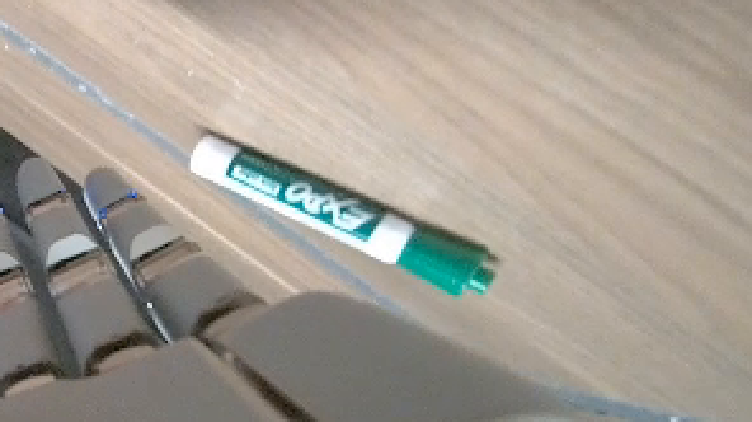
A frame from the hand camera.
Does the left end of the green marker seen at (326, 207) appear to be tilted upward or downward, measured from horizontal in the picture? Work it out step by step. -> Ends: left (195, 148); right (491, 281)
Result: upward
